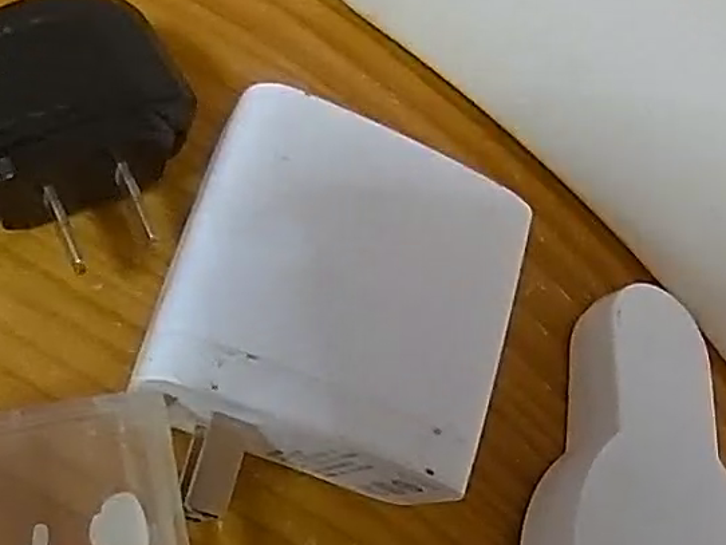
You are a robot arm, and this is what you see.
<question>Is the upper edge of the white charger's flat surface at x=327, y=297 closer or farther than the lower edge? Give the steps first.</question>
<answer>Normal (right, down, forward): (0.39, -0.31, -0.87)
Result: farther</answer>
